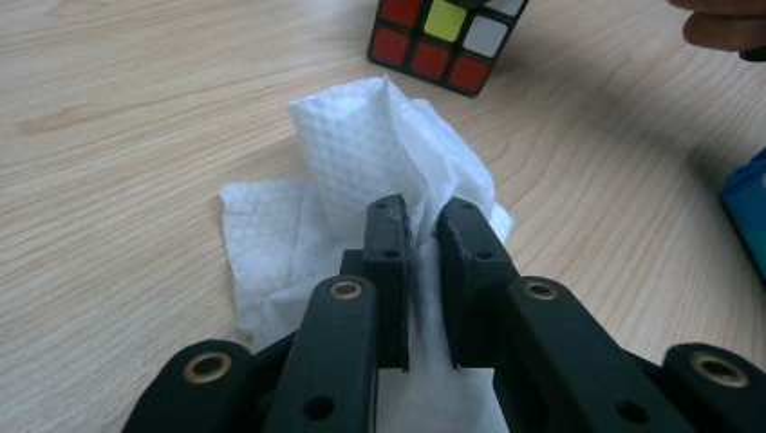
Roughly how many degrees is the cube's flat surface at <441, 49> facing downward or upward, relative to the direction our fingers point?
down by 34°
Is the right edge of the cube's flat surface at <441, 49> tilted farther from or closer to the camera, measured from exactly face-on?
closer
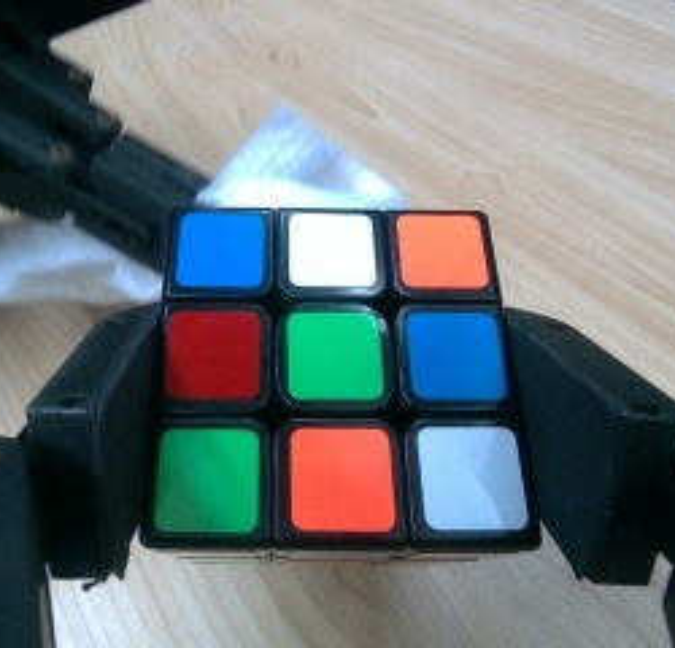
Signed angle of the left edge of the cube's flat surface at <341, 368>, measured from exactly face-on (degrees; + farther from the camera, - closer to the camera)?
-7
